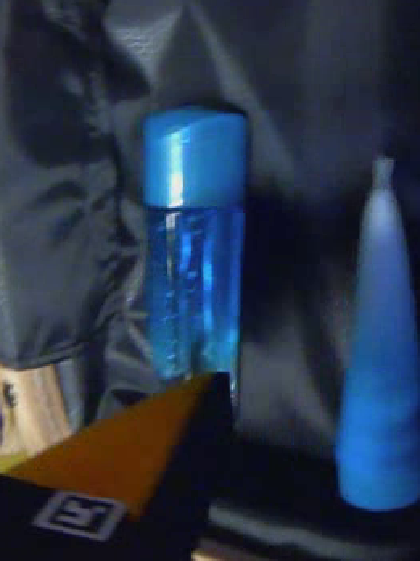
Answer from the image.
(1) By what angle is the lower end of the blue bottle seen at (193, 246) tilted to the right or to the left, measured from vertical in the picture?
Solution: 1 deg right
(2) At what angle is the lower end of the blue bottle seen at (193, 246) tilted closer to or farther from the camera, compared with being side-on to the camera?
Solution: 12 deg farther
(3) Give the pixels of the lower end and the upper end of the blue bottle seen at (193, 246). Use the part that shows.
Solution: (199, 383) and (196, 108)
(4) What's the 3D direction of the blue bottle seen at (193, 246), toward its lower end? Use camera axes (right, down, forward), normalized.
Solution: (0.00, 0.97, 0.26)
